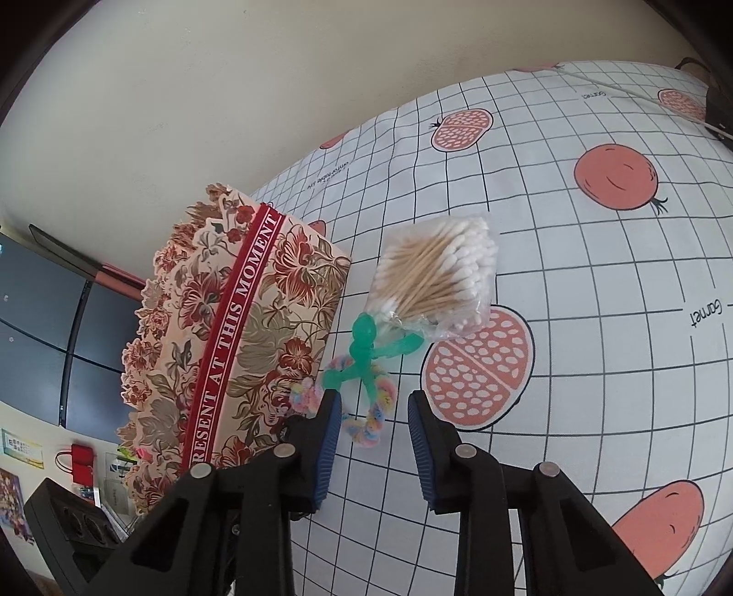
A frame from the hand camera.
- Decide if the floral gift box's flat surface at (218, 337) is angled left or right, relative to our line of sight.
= Right
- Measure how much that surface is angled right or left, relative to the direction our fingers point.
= Right by 45 deg
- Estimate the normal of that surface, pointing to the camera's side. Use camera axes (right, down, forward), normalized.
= [0.68, -0.03, -0.73]
